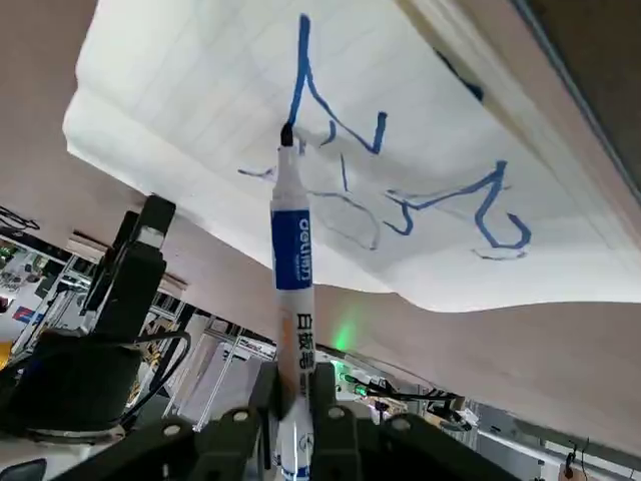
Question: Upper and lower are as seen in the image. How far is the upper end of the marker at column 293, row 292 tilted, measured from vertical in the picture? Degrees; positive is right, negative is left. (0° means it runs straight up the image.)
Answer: -2

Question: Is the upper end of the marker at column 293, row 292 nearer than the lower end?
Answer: Yes.

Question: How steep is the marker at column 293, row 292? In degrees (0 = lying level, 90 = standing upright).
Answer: 55 degrees.

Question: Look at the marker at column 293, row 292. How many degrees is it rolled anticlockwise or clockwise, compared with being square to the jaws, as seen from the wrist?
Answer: Anticlockwise by 1 degree.

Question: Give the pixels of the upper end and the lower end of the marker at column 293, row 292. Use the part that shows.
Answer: column 287, row 123 and column 300, row 479

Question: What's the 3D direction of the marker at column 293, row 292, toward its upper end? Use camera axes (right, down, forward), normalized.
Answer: (-0.03, -1.00, -0.08)

